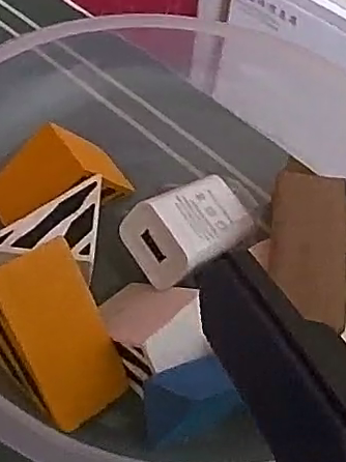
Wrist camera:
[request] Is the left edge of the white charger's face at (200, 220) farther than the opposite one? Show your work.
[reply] Normal (right, down, forward): (0.52, -0.51, -0.69)
Result: no
